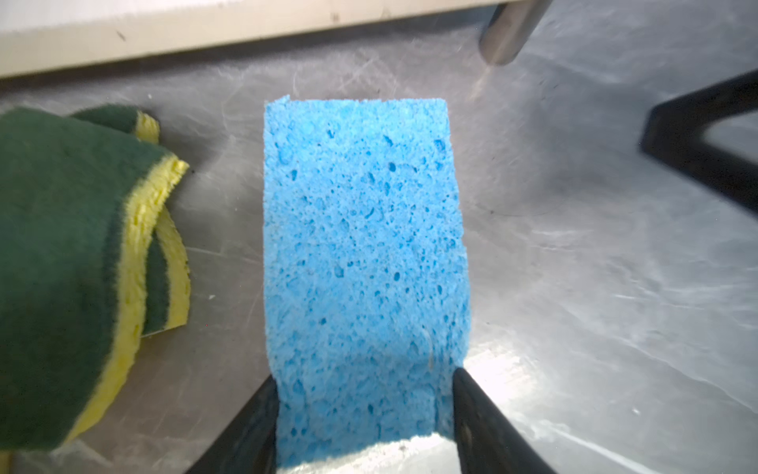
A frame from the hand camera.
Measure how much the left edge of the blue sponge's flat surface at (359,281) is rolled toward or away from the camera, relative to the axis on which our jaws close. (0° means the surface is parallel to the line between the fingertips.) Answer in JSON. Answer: {"direction": "toward", "degrees": 5}
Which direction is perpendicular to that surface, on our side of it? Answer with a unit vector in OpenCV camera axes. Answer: (0.12, -0.21, -0.97)
